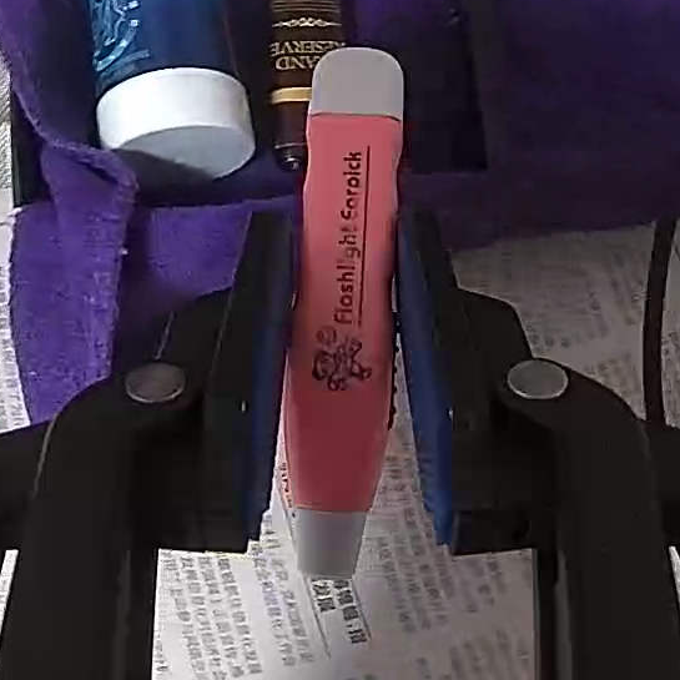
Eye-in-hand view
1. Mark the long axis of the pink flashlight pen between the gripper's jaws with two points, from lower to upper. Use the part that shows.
324,578 and 361,47
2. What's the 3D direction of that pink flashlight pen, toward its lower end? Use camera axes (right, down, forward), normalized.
(-0.07, 1.00, -0.07)
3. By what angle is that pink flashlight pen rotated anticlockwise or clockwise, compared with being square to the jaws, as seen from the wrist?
Clockwise by 5 deg
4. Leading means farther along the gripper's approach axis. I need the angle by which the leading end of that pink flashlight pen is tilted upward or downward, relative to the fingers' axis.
Up by 48 deg
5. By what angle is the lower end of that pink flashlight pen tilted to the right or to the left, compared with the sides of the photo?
Left by 4 deg
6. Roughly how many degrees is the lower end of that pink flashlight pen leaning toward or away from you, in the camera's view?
Toward by 7 deg
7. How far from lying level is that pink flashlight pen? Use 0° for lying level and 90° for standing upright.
7 deg
